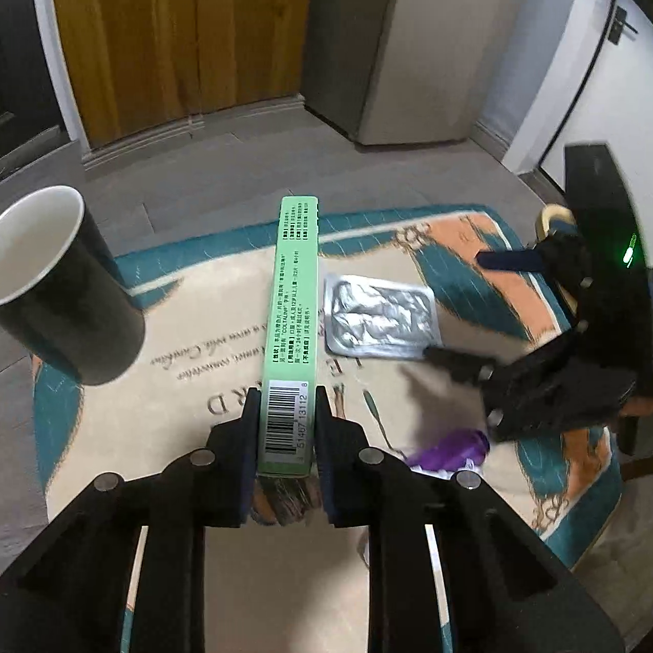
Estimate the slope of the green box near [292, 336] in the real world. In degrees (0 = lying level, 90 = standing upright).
1 degree

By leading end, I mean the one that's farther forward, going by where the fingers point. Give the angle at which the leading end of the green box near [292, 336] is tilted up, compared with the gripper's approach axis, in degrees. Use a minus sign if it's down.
48

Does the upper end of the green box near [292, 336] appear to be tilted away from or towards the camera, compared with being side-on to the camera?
Away from the camera

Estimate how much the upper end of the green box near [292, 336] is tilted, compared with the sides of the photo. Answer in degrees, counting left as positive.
-3

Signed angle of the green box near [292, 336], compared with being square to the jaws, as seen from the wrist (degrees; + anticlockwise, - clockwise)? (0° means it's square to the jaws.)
-4

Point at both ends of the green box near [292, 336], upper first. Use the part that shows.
[298, 195] and [286, 476]

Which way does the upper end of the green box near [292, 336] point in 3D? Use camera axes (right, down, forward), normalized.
x=-0.01, y=-0.90, z=0.44

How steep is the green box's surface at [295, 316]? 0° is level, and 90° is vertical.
5 degrees

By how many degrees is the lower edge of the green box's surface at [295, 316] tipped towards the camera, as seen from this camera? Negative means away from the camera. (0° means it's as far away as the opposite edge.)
28

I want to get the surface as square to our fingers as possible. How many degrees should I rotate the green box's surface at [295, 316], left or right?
Turn it 1 degree right

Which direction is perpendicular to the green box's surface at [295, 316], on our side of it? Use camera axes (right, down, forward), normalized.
x=0.11, y=-0.43, z=-0.89

